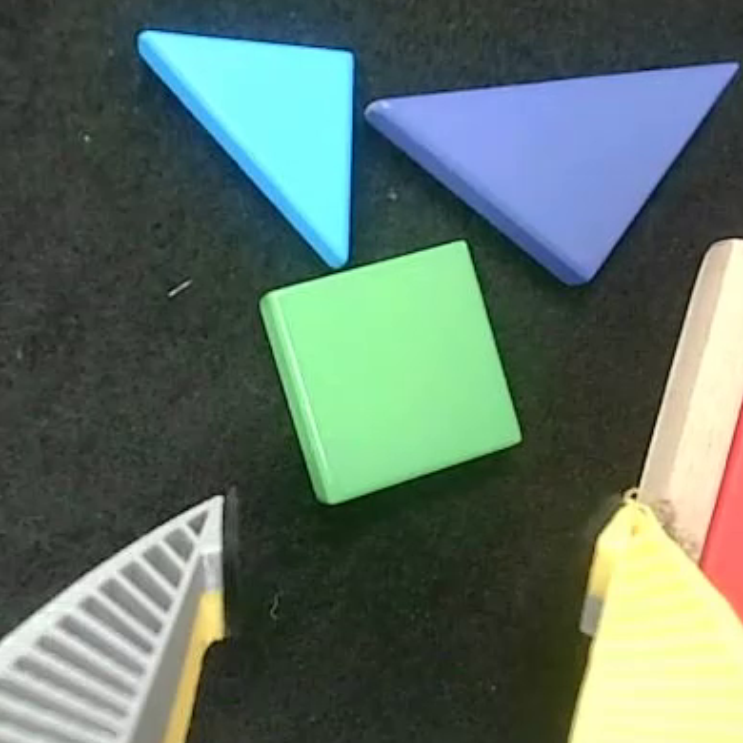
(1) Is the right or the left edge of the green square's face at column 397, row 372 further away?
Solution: right
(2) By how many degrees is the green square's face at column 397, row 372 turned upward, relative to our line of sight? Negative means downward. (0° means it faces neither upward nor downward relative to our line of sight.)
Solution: 2
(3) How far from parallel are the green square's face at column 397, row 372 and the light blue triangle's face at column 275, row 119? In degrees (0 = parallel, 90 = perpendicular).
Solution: 2 deg
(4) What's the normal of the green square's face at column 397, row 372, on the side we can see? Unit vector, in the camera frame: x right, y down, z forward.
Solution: [0.26, -0.03, -0.96]
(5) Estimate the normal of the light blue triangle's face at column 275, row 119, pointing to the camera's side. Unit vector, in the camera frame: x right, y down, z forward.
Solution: [0.25, 0.00, -0.97]
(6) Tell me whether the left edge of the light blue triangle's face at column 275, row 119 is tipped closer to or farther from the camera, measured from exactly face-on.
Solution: closer
